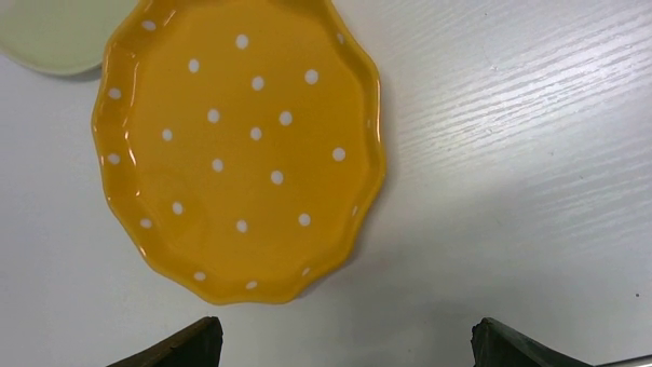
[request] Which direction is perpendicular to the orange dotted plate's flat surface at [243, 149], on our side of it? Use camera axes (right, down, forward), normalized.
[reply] [-0.36, 0.03, -0.93]
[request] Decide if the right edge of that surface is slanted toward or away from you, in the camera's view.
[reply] toward
